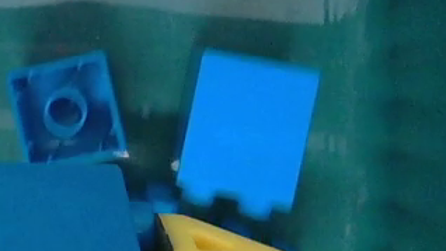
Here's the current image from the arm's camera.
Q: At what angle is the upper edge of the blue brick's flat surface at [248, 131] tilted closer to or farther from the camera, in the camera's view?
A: 8 deg closer
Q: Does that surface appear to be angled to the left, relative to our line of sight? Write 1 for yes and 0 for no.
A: 0
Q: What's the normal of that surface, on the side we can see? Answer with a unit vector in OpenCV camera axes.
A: (0.16, 0.12, -0.98)
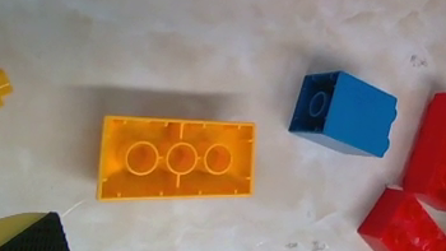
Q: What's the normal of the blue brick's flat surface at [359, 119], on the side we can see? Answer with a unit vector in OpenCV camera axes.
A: (0.39, 0.04, -0.92)
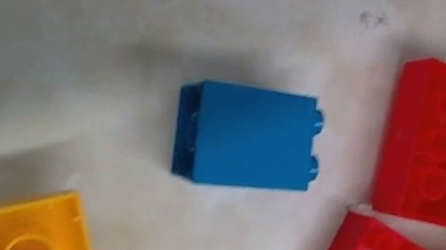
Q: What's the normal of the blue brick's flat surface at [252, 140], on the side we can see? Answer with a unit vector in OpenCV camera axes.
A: (0.28, 0.02, -0.96)
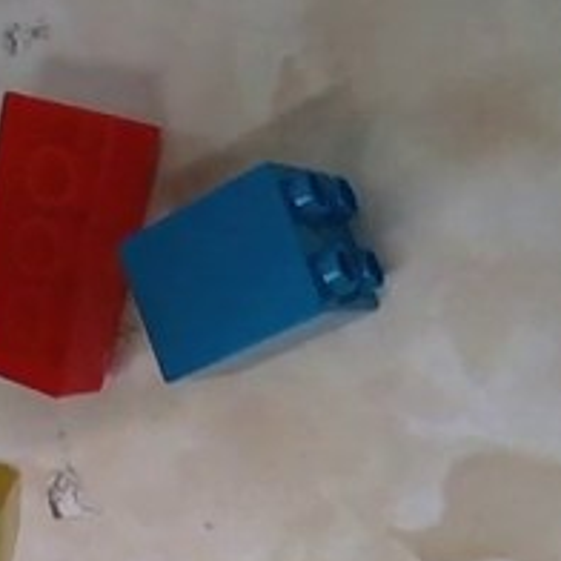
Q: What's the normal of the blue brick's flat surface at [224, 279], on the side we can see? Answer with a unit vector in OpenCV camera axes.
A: (-0.42, 0.00, -0.91)
